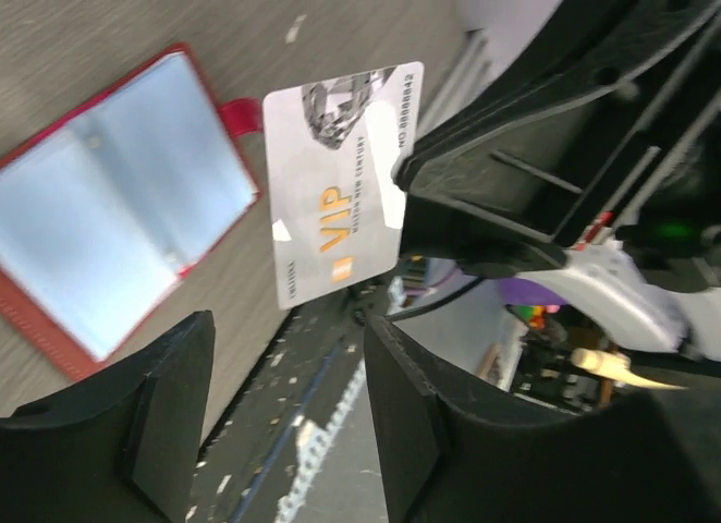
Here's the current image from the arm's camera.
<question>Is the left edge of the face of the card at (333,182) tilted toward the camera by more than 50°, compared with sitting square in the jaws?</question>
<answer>no</answer>
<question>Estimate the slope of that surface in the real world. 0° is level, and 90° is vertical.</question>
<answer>31°</answer>
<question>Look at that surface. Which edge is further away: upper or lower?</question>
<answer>lower</answer>
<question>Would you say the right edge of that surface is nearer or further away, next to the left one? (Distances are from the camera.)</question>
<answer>further away</answer>
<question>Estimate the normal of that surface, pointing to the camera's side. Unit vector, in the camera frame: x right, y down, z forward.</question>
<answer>x=0.55, y=0.52, z=-0.65</answer>
